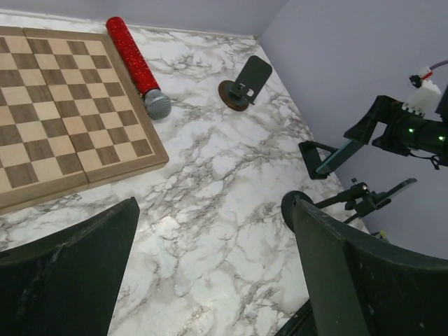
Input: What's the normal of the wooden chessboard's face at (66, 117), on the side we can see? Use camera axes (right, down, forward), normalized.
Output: x=0.53, y=-0.42, z=-0.74
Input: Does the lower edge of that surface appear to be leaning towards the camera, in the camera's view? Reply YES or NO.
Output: YES
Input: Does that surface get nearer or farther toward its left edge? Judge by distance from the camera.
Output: nearer
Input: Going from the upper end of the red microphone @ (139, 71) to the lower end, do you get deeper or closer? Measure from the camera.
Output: closer
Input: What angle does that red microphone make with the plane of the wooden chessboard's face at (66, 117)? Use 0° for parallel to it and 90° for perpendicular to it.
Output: 3 degrees
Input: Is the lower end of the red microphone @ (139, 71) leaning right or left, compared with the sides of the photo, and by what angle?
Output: 29 degrees right
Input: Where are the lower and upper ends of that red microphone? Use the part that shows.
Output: (164, 116) and (111, 18)
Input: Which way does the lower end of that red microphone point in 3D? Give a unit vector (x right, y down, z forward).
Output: x=0.49, y=0.85, z=-0.20
